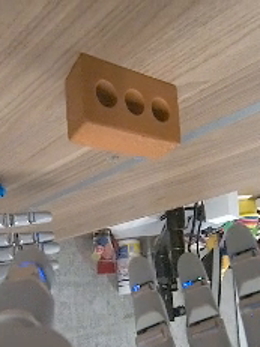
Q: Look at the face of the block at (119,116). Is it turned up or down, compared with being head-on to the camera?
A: up
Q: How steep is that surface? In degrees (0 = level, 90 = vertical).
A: 90°
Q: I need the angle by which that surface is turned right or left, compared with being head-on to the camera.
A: 32° right
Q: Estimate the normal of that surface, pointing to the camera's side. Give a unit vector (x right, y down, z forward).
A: (0.50, -0.33, -0.80)
